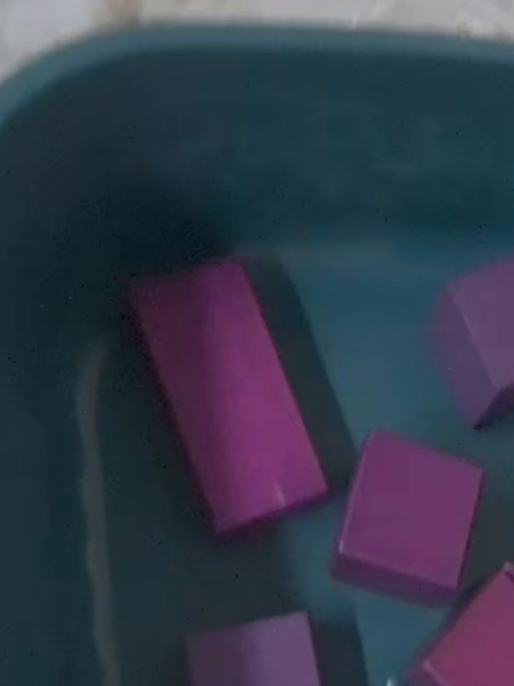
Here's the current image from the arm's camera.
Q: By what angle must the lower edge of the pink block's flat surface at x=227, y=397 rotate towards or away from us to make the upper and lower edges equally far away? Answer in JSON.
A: {"turn": "away", "degrees": 19}
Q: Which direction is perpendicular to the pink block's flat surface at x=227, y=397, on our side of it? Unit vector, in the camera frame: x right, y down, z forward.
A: x=0.01, y=-0.38, z=-0.93
